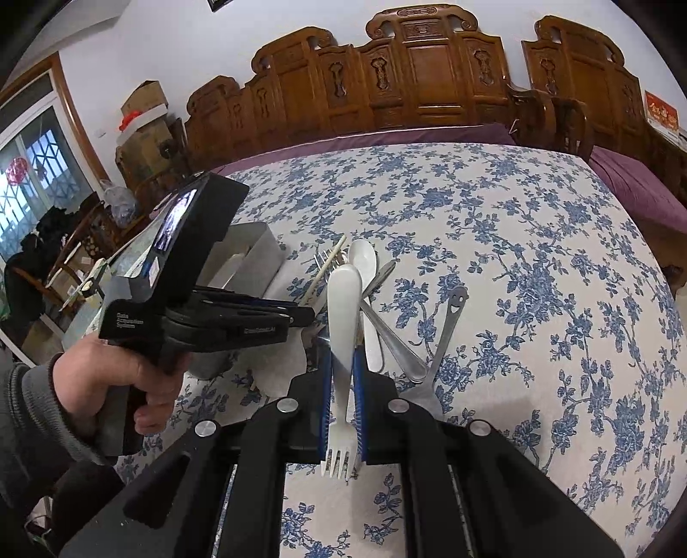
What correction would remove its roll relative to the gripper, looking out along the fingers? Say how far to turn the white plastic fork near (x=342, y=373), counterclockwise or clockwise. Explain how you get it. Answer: Ends: lower (x=341, y=480); upper (x=343, y=264)
Axis, upper to lower (right, down, forward): [-0.01, 0.90, 0.44]
Fingers: [-0.01, -0.22, 0.98]
Result: 0 degrees
